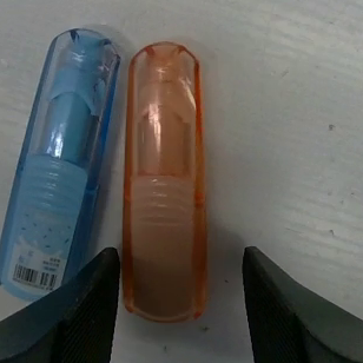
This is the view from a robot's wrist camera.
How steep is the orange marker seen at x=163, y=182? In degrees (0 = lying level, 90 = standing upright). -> 9 deg
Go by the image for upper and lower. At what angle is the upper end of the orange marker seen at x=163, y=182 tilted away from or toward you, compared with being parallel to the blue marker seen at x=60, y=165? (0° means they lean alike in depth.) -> 1 deg away
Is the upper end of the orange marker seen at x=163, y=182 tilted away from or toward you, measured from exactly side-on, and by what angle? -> 7 deg toward
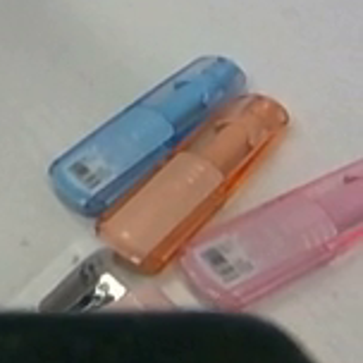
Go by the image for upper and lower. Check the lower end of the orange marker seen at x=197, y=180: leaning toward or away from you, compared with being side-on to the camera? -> toward
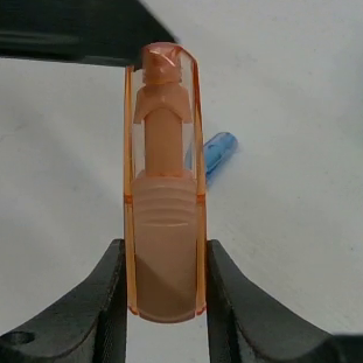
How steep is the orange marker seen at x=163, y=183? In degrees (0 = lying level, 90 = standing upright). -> 40 deg
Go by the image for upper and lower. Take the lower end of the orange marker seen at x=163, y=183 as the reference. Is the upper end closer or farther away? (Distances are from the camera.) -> closer
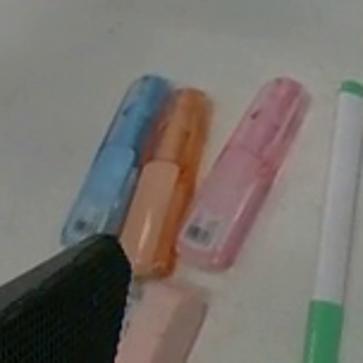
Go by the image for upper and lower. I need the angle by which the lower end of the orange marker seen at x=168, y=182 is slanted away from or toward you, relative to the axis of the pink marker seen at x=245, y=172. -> 8 deg toward
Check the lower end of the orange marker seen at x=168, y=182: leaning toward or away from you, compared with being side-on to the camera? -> toward
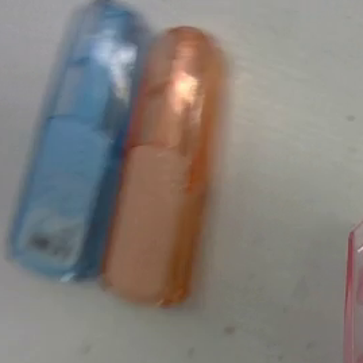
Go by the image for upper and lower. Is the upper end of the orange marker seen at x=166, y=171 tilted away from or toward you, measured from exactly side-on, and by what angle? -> 6 deg away
